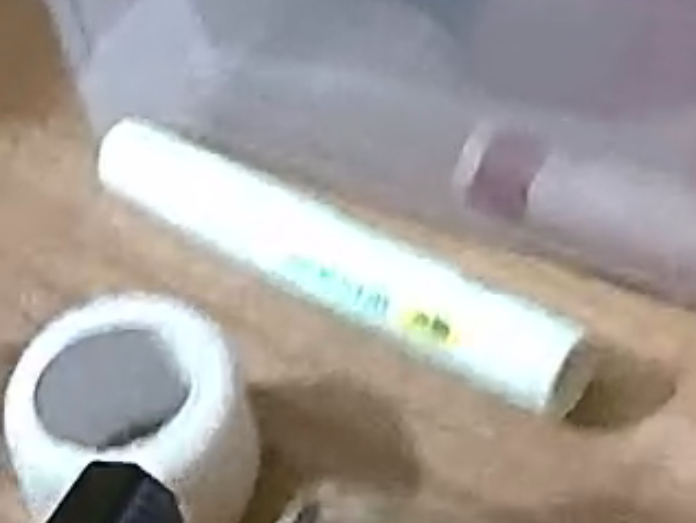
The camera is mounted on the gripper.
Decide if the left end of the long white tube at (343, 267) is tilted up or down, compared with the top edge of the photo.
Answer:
up
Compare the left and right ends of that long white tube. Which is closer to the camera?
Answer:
right
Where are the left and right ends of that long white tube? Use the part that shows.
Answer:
(99, 143) and (591, 386)
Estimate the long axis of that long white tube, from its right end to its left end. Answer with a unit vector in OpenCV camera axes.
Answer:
x=-0.76, y=-0.37, z=0.54
